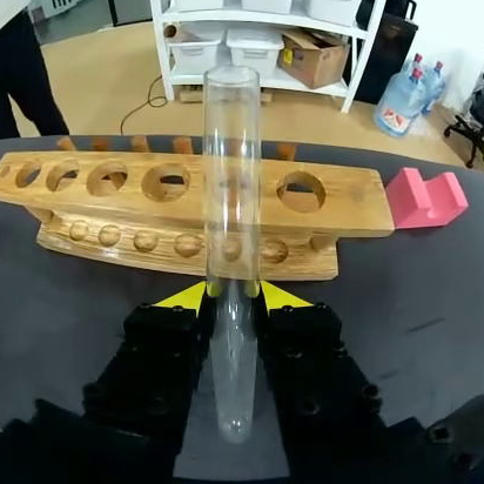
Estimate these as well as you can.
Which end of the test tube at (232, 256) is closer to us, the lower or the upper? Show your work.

Ends: upper (231, 66); lower (237, 442)
Axis, lower to upper (right, down, forward): x=-0.01, y=-0.99, z=-0.11
Result: Upper

